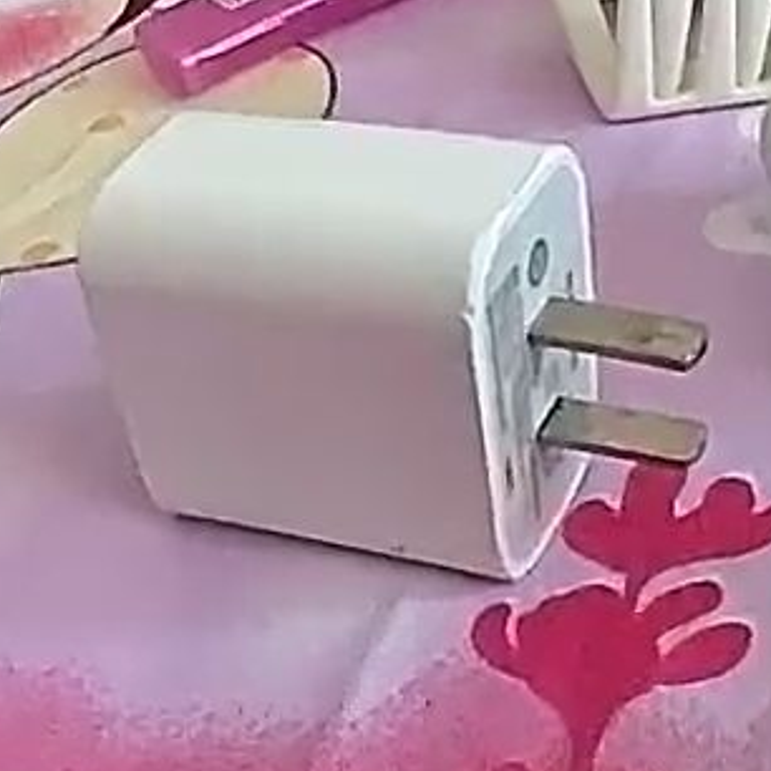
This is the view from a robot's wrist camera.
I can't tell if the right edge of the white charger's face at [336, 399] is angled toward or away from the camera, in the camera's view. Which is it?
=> toward
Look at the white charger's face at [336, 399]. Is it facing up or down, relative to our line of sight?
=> down
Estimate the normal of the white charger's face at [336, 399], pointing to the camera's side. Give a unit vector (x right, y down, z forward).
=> (-0.43, 0.57, -0.70)
